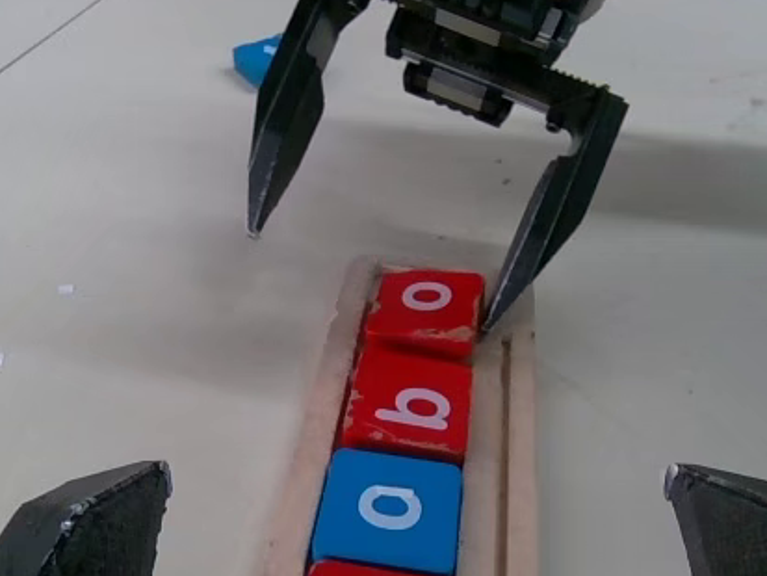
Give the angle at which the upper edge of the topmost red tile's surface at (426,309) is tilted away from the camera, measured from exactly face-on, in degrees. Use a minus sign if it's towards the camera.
46

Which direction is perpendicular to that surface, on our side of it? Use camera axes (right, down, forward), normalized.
(-0.02, -0.74, -0.67)

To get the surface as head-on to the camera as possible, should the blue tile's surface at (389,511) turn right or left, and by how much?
turn it 5° left

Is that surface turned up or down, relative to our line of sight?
up

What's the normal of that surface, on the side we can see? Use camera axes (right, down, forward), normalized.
(0.06, -0.81, -0.59)

